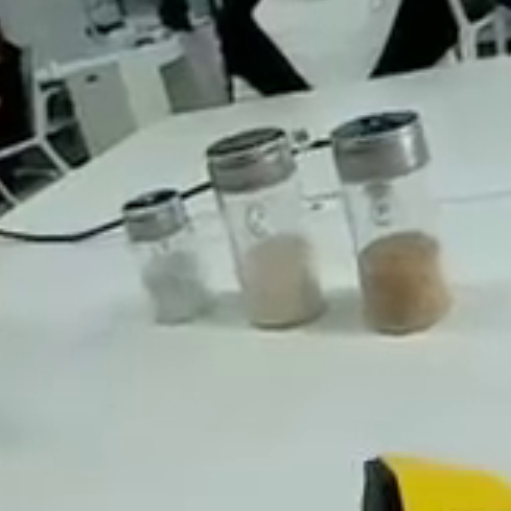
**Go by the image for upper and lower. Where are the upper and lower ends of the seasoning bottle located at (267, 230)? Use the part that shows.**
(242, 132) and (290, 327)

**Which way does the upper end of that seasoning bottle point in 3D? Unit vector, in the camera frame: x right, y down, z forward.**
(-0.23, -0.89, -0.39)

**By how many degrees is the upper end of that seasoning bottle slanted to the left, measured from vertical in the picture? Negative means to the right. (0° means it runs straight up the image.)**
14

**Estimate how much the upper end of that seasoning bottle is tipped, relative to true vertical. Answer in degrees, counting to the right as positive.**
0

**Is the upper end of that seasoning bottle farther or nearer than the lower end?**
nearer

